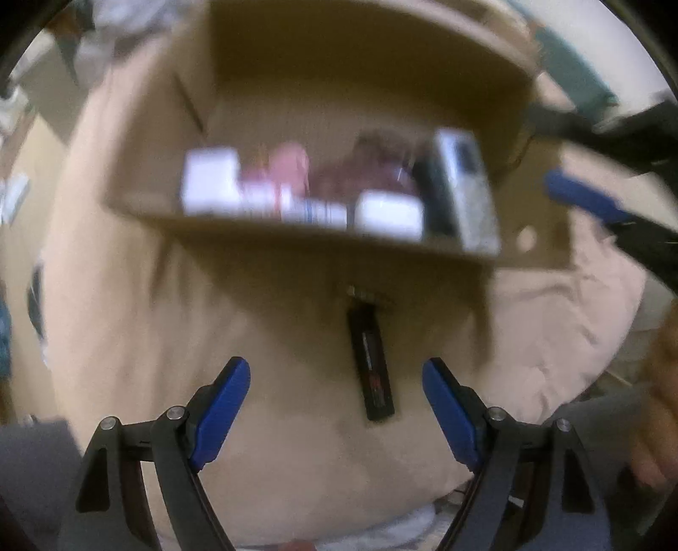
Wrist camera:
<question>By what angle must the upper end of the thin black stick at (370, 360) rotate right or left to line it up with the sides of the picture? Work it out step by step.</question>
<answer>Ends: upper (359, 298); lower (381, 421)
Result: turn it 10° right</answer>
